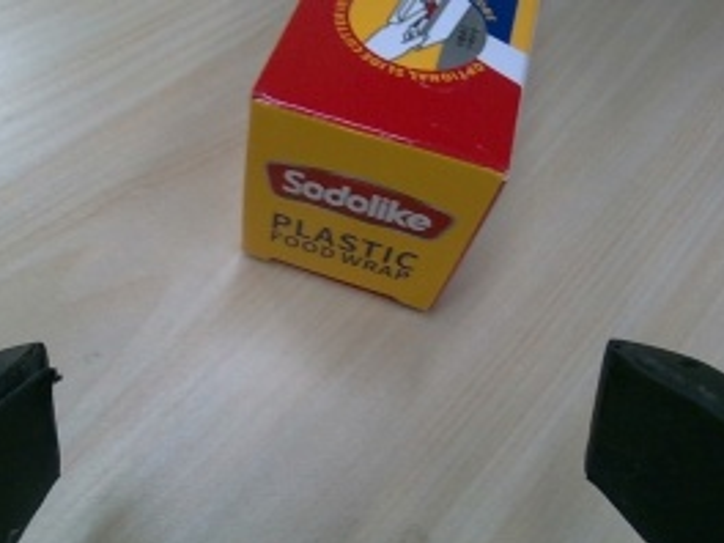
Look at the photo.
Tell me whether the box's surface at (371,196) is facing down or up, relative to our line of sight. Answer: down
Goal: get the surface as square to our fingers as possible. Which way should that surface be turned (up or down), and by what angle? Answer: turn it 40 deg up
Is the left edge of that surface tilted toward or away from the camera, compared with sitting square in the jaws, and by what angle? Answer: 18 deg away from the camera
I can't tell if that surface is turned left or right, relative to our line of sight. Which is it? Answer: left
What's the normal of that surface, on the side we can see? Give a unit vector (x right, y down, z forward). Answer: (-0.21, 0.75, -0.63)
